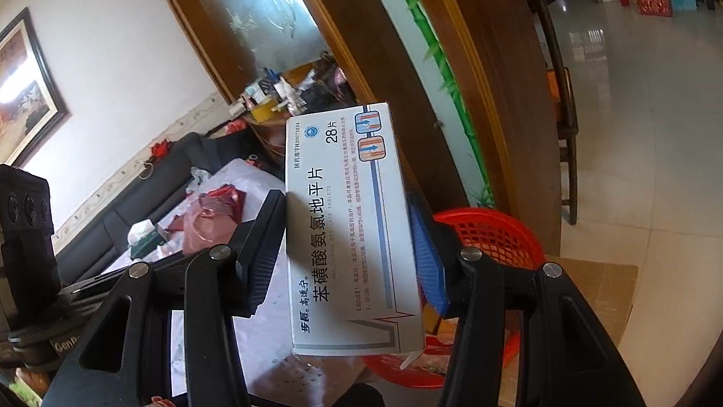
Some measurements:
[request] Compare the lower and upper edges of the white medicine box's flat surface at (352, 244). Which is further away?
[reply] The upper edge
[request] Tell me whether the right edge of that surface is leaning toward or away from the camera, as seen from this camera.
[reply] Toward the camera
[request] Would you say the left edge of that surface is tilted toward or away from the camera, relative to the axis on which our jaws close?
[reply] Away from the camera
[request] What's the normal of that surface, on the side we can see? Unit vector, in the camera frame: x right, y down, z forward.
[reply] [-0.15, -0.27, -0.95]
